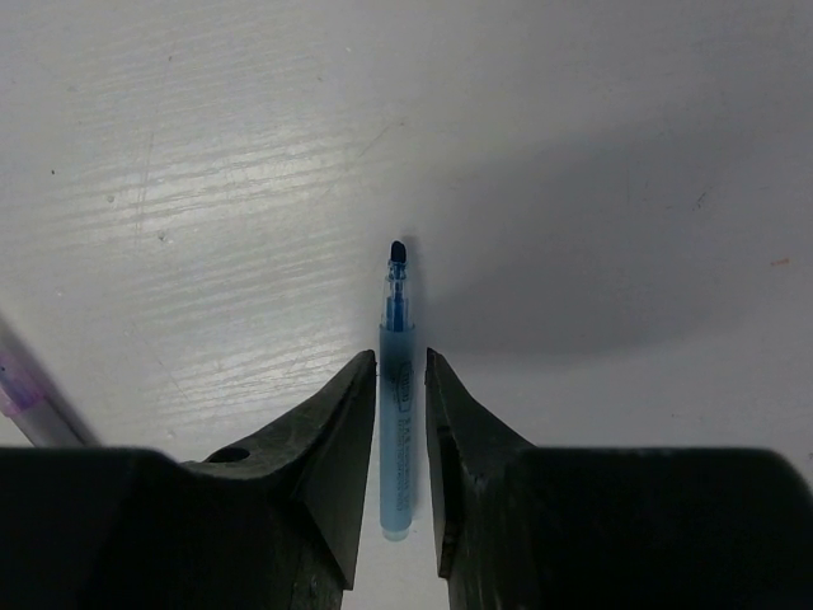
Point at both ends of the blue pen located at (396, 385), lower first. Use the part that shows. (396, 540) and (396, 242)
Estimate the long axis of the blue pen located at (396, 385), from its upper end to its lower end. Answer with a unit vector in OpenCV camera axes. x=-0.01, y=0.96, z=0.28
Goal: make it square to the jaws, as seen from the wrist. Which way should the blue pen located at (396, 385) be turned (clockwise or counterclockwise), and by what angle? Turn it 1° counterclockwise.
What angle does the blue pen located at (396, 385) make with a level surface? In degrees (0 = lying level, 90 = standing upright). 4°.
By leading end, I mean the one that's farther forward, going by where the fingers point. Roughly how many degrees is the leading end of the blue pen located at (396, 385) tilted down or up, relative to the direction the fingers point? 56° up.
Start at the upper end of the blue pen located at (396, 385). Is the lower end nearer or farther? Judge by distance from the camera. Farther.
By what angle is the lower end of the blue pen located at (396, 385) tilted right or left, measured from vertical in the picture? 0°.
